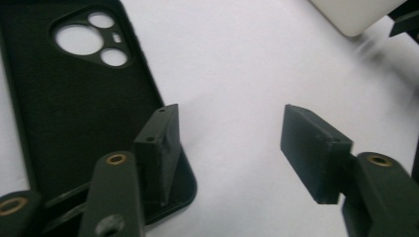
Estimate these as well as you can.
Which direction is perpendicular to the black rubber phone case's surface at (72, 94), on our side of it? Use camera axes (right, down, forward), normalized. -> [0.39, -0.42, -0.82]
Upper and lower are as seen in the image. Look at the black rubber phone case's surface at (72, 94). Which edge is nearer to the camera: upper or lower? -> lower
